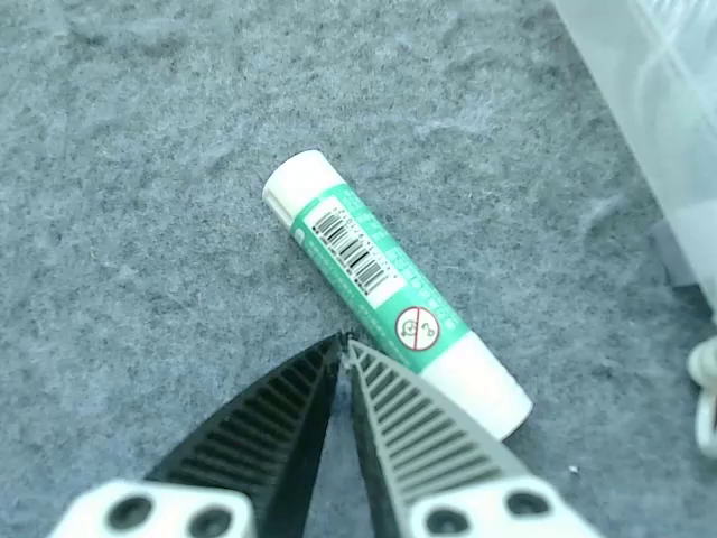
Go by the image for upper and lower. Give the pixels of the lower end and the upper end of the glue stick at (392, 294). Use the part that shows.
(512, 433) and (281, 165)
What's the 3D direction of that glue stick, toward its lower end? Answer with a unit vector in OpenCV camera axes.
x=0.63, y=0.74, z=-0.22
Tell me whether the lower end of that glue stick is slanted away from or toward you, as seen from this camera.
toward
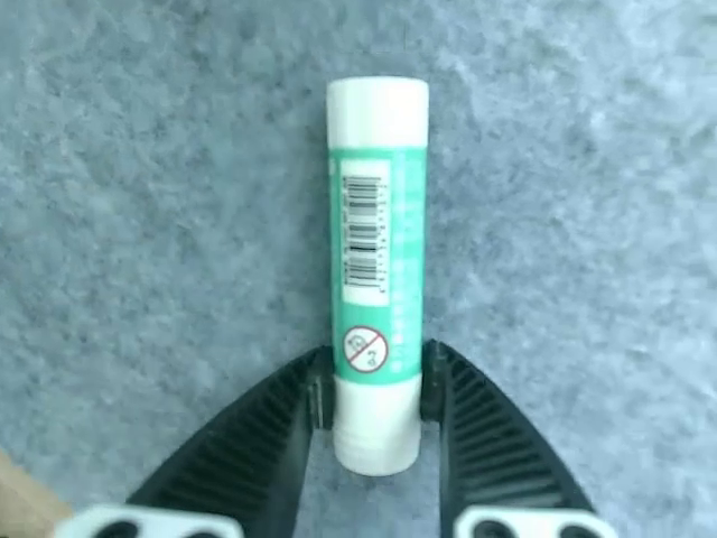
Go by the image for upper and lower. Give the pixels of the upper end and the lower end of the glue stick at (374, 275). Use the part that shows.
(375, 76) and (374, 475)
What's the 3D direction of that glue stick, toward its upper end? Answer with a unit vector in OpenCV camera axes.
x=0.00, y=-0.97, z=-0.23
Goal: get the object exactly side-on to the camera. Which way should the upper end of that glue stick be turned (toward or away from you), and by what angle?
turn it away from me by 17°
